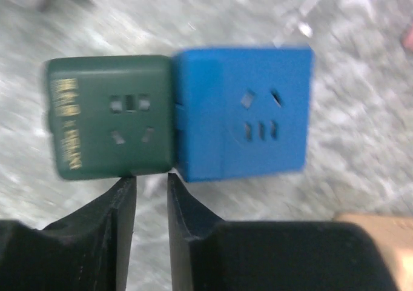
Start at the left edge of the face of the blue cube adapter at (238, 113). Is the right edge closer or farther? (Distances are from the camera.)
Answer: Farther.
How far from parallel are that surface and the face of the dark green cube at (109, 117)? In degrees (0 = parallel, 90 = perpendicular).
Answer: 5 degrees.
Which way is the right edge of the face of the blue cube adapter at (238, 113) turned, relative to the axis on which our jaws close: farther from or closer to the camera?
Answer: Farther.
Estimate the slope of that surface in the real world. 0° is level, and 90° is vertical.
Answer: 9 degrees.
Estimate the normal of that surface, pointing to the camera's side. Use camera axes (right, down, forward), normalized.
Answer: (0.31, 0.16, -0.94)
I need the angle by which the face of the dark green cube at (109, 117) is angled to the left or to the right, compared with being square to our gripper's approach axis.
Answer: Right by 6 degrees.
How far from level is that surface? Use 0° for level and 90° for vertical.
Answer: 4 degrees.
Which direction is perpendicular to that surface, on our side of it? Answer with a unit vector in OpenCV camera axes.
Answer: (0.24, 0.22, -0.94)
